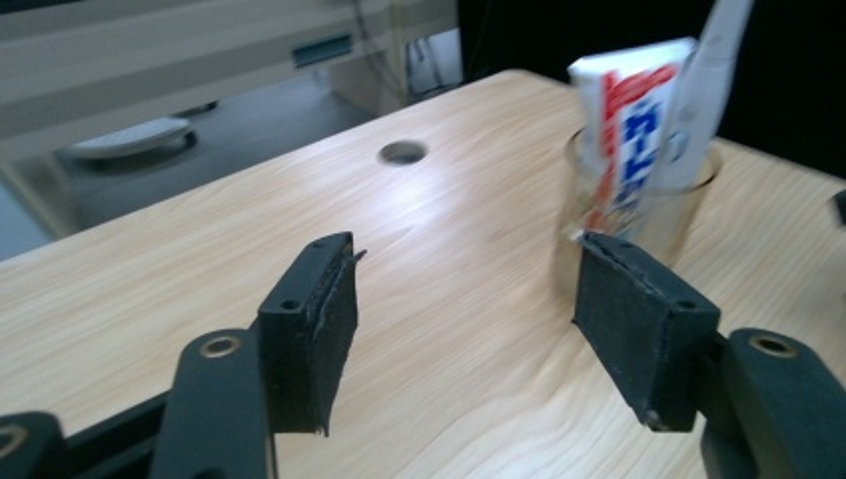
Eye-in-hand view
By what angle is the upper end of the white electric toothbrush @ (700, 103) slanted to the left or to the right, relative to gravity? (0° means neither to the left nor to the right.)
3 degrees to the left
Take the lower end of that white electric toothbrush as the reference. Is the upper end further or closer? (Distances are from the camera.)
Closer
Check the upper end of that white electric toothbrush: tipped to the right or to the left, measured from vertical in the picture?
To the right
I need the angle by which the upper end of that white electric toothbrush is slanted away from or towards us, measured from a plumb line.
9 degrees away from us
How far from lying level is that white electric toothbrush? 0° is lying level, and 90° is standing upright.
80 degrees
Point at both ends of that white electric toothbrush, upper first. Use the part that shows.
(734, 0) and (671, 191)
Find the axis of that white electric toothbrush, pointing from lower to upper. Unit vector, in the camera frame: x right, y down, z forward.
[-0.01, -0.85, -0.53]
